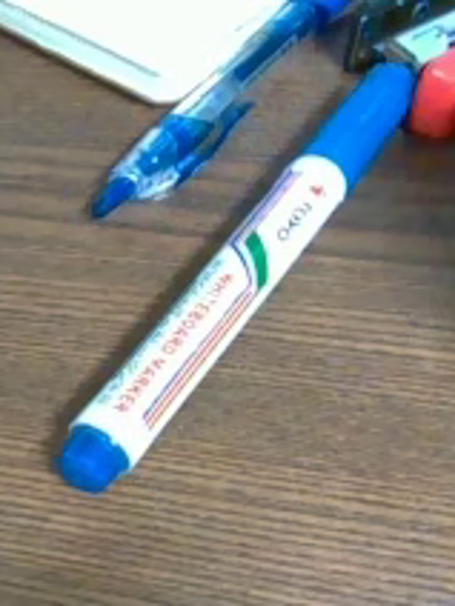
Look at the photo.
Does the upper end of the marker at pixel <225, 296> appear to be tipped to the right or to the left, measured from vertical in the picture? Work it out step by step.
Ends: upper <410, 68>; lower <71, 485>
Result: To the right
